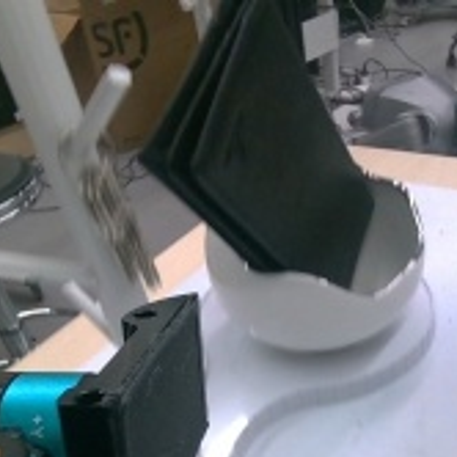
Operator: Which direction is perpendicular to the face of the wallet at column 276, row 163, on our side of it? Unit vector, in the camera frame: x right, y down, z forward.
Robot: (0.81, 0.05, -0.59)
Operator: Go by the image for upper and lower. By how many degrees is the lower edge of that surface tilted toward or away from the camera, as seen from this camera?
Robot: 0 deg.
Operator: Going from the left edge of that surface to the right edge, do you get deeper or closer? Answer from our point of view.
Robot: Deeper.
